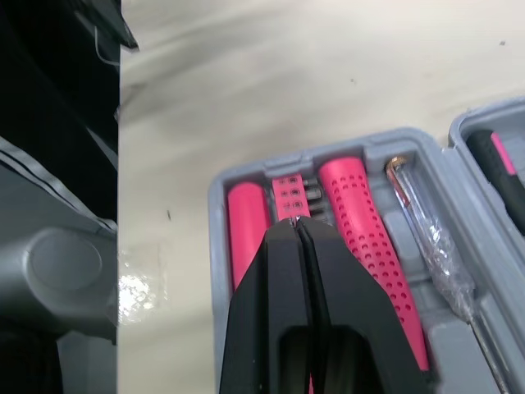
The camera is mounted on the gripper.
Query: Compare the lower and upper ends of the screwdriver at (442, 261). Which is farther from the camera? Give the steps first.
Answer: Ends: lower (508, 393); upper (392, 158)
Axis, upper to lower (right, down, forward): (0.13, 0.80, -0.58)
Result: Upper.
